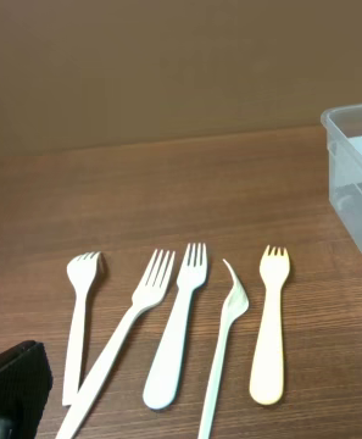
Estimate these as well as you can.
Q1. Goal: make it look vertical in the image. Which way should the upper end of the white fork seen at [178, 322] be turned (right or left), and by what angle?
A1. turn it left by 15°

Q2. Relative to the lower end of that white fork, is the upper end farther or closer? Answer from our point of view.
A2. farther

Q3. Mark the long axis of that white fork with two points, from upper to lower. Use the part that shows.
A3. [200, 243] and [155, 409]

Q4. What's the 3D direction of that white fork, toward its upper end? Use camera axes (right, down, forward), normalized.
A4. x=0.21, y=-0.58, z=0.79

